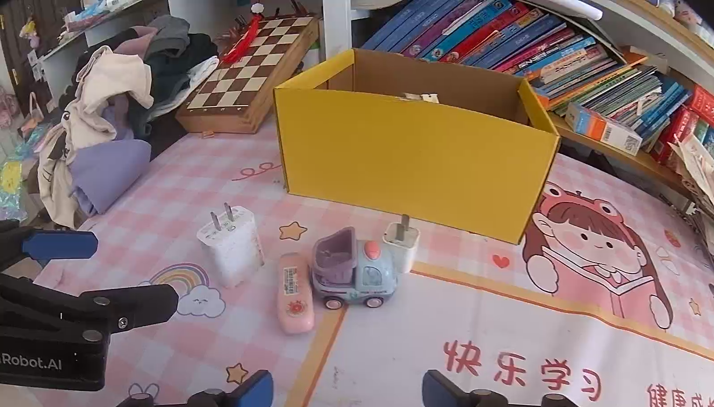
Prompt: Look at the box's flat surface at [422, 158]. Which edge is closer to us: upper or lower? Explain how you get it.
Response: Normal (right, down, forward): (-0.30, 0.59, -0.75)
Result: the upper edge

